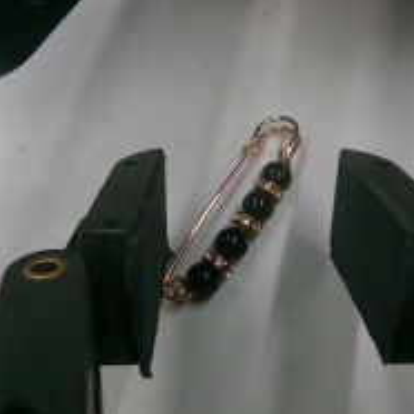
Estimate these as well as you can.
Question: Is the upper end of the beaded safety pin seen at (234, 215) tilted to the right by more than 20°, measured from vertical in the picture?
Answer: Yes.

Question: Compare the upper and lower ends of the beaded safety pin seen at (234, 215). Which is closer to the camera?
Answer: Lower.

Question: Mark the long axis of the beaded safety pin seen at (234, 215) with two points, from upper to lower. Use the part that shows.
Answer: (295, 120) and (173, 308)

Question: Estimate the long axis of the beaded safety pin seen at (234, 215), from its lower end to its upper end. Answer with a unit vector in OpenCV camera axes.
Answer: [0.53, -0.77, 0.37]

